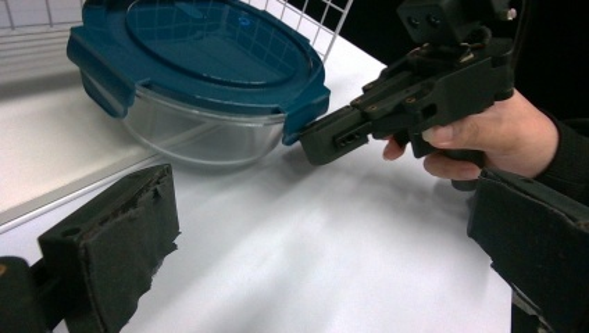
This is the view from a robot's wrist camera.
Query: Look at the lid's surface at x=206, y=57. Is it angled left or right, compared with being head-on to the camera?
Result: Right
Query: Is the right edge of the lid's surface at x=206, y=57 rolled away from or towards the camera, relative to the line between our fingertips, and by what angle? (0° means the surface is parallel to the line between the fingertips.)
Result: 19° away
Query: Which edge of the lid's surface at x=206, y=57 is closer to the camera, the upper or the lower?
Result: Lower
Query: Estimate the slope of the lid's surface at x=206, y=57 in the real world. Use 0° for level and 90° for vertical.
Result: 1°
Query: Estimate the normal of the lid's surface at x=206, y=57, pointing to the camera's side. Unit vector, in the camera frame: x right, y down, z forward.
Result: [0.32, -0.67, -0.67]
